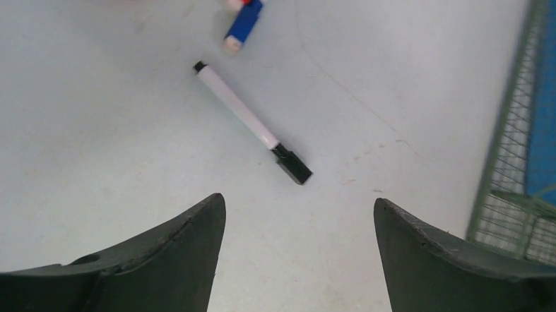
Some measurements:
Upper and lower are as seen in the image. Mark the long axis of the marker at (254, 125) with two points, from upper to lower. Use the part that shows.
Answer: (196, 64) and (306, 180)
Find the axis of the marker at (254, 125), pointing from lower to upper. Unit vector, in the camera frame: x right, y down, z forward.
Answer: x=-0.67, y=-0.71, z=-0.20
